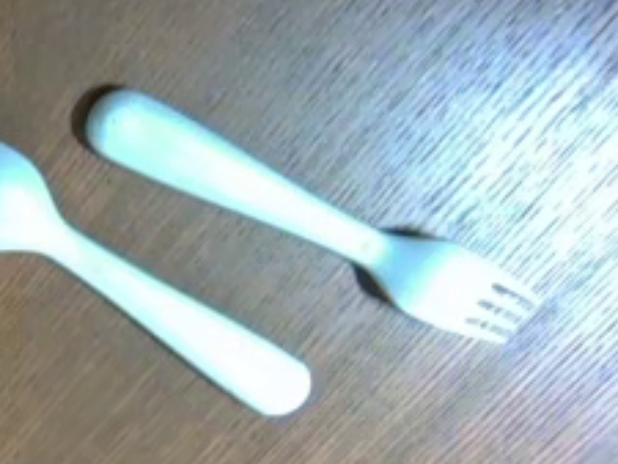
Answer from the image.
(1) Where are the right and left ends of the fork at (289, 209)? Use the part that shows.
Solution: (522, 325) and (90, 110)
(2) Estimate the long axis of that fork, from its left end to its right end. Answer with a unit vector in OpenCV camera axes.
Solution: [0.78, 0.45, 0.43]
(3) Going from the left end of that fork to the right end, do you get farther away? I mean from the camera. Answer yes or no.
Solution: yes
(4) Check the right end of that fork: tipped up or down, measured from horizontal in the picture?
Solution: down
